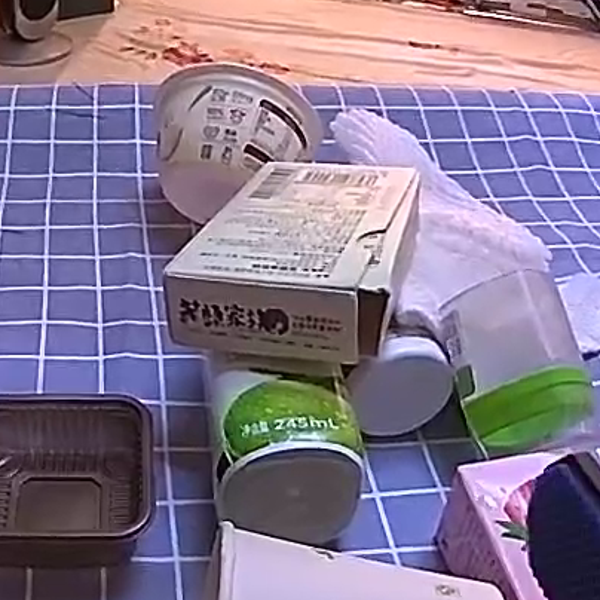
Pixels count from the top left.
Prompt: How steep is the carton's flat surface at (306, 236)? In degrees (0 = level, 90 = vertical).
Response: 12 degrees

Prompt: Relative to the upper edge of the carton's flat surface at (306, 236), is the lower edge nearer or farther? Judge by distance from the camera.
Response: nearer

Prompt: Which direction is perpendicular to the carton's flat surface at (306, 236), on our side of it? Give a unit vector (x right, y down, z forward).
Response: [-0.05, -0.88, -0.47]

